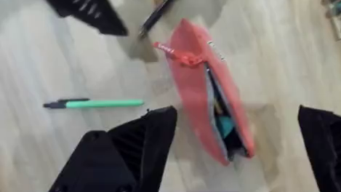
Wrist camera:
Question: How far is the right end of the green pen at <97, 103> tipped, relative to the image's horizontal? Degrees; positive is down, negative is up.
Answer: 0

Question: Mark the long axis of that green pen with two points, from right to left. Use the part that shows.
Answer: <143, 103> and <43, 104>

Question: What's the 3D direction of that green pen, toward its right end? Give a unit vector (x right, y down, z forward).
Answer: [1.00, 0.00, -0.07]

